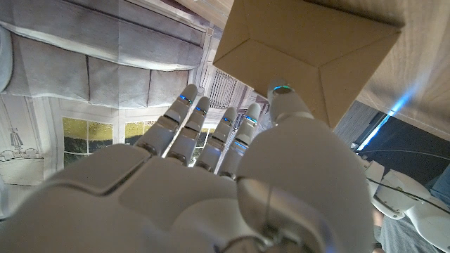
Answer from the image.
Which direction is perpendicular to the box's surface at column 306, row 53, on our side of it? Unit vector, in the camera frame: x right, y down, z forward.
x=-0.47, y=0.13, z=-0.87
